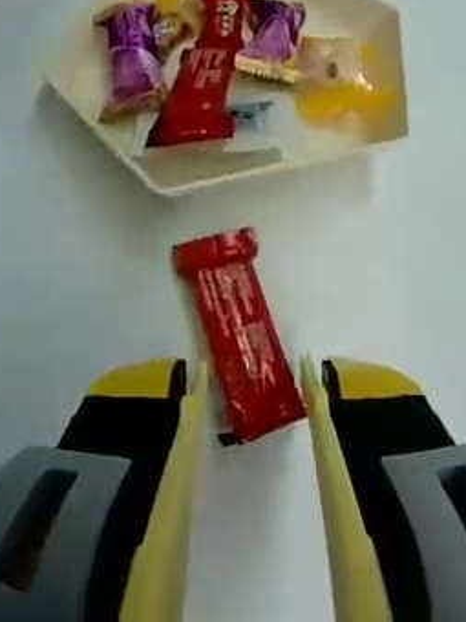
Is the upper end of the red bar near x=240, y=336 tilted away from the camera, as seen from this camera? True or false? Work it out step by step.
Ends: upper x=211, y=235; lower x=272, y=436
Axis, lower to upper (right, down, forward): [-0.27, -0.94, 0.22]
Result: True
